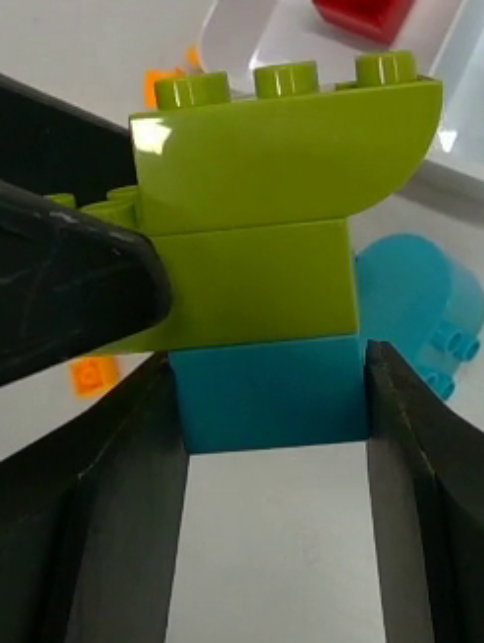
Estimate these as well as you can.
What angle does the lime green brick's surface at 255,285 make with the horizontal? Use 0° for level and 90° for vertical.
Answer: 30 degrees.
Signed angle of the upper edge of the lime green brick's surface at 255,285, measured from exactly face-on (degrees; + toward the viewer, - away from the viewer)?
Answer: 19
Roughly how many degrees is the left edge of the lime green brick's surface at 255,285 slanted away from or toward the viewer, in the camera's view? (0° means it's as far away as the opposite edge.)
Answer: 5 degrees away from the viewer.
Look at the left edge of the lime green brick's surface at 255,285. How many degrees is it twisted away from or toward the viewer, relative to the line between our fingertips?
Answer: 1 degree away from the viewer.
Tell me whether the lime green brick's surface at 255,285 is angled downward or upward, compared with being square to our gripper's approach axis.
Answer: Upward.
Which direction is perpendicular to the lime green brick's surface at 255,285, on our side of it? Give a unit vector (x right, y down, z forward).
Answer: [-0.10, 0.36, -0.93]
